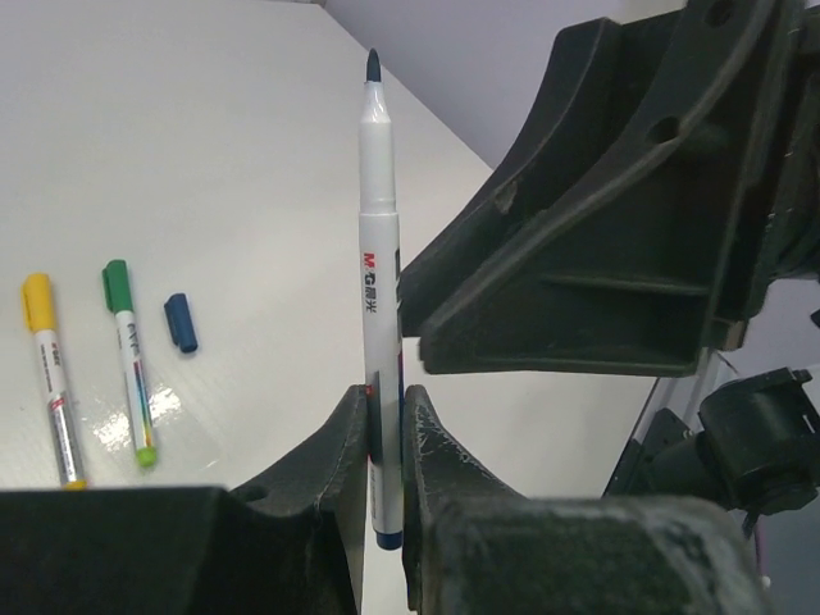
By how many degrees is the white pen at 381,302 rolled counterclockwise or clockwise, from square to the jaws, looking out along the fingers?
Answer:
1° counterclockwise
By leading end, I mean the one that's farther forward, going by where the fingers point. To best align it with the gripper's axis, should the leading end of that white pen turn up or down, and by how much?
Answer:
Turn it 58° down
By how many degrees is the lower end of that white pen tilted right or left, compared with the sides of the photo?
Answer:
2° right
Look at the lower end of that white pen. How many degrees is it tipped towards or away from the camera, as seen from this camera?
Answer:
19° away from the camera
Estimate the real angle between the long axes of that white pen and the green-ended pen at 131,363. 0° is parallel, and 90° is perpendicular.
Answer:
48°
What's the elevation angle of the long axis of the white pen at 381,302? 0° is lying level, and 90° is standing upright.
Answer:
48°
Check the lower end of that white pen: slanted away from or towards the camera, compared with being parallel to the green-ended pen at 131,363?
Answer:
Away from the camera
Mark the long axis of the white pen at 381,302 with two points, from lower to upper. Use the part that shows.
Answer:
390,549 and 373,50
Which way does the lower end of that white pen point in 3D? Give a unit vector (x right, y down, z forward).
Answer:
x=0.02, y=0.96, z=0.27
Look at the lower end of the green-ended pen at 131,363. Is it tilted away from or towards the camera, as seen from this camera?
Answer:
Towards the camera
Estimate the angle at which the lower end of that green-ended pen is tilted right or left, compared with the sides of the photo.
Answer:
10° right
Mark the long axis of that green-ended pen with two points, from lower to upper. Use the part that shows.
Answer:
150,466 and 113,260
